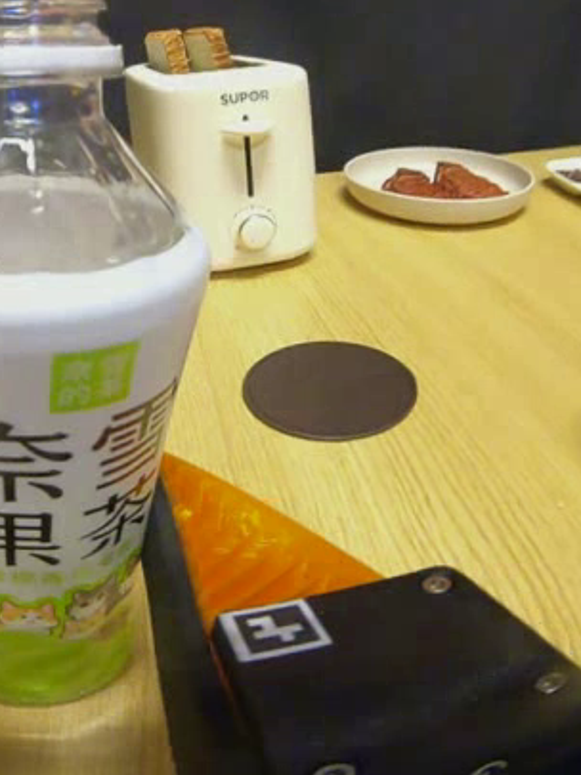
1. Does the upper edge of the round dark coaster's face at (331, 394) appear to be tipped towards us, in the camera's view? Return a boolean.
False
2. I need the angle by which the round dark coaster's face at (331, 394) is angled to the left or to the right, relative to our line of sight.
To the right by 6°
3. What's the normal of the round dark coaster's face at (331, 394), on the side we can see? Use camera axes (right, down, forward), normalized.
(0.03, -0.74, -0.67)
